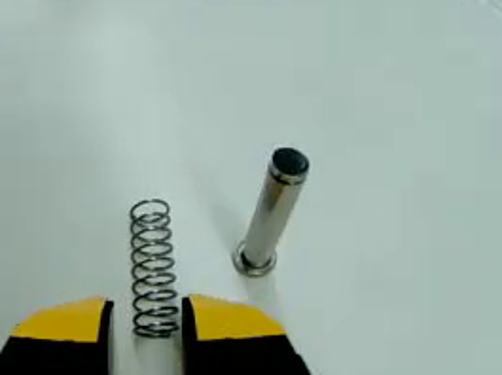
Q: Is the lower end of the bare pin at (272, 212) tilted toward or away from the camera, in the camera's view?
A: Away
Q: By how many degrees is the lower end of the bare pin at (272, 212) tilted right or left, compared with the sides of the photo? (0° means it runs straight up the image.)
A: 22° left
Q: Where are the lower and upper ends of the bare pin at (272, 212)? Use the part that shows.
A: (246, 275) and (295, 149)
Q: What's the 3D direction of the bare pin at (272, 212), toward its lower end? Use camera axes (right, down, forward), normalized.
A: (-0.17, 0.60, 0.78)
